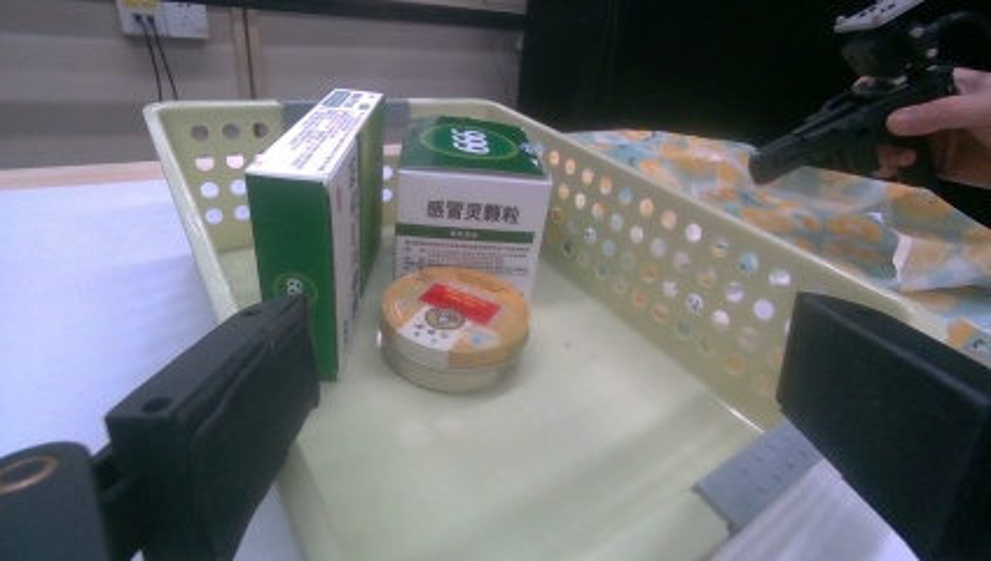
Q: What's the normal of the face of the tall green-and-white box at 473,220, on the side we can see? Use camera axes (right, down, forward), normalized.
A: x=0.12, y=0.54, z=-0.83
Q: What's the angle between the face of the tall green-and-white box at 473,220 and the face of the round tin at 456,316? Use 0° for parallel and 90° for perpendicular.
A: 88 degrees.
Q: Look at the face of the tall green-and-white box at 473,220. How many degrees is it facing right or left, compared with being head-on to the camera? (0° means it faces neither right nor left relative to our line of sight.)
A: Right by 6 degrees.
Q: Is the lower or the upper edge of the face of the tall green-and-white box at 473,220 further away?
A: The lower edge.
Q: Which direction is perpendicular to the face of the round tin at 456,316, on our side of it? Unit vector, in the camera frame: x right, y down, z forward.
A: x=0.13, y=-0.82, z=-0.55
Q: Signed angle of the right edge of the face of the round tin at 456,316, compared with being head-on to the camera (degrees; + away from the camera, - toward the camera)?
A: 8
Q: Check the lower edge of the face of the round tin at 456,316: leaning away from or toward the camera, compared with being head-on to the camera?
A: Toward the camera.
